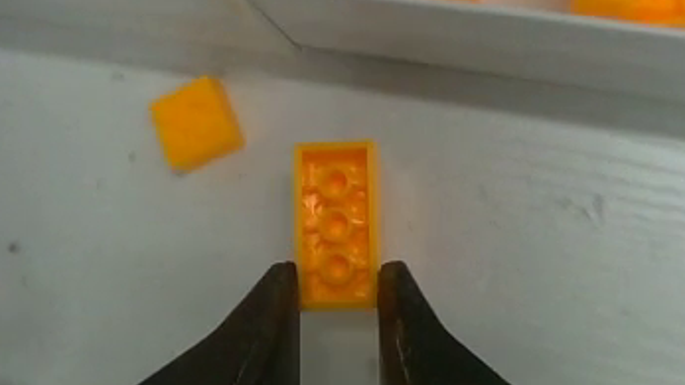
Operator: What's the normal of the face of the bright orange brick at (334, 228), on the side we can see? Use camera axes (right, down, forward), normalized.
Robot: x=0.01, y=-0.27, z=-0.96
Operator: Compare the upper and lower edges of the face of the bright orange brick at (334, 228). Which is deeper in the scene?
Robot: The upper edge
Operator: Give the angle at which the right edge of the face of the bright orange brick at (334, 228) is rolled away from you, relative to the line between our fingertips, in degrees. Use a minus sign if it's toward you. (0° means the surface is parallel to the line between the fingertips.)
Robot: 3
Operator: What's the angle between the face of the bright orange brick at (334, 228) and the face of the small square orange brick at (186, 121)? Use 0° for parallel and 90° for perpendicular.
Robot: 22 deg
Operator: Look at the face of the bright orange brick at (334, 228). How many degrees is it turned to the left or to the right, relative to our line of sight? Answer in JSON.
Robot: {"direction": "none", "degrees": 0}
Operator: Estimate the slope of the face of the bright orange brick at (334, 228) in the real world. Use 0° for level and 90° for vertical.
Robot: 18 deg
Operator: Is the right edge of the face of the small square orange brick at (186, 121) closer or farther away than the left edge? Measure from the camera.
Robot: Closer
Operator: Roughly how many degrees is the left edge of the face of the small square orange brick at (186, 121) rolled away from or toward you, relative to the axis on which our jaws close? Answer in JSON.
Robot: {"direction": "away", "degrees": 14}
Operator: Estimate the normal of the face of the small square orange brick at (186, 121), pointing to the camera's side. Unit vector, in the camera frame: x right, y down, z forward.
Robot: x=-0.28, y=-0.03, z=-0.96
